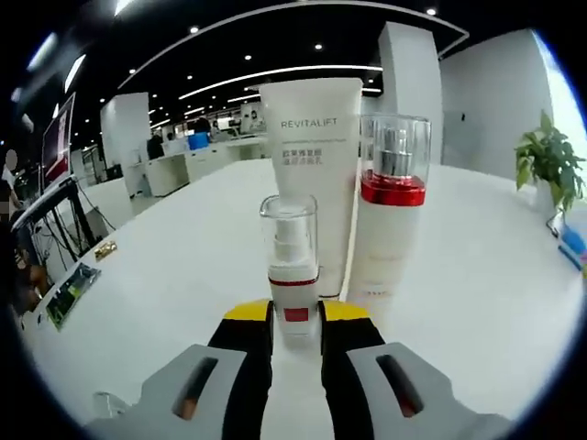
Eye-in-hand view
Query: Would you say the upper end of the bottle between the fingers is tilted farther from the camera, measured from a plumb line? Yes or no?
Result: Yes.
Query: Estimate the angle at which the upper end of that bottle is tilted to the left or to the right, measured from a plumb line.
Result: 0 degrees.
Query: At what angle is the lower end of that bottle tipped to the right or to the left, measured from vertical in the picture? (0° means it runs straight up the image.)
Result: 5 degrees to the right.
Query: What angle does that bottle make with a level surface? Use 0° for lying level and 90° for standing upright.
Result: 81 degrees.
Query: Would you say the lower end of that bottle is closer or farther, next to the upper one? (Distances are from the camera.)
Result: Farther.
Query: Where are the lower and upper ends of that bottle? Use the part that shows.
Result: column 299, row 336 and column 287, row 194
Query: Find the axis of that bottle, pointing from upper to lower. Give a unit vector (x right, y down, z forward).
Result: (0.06, 0.94, 0.32)
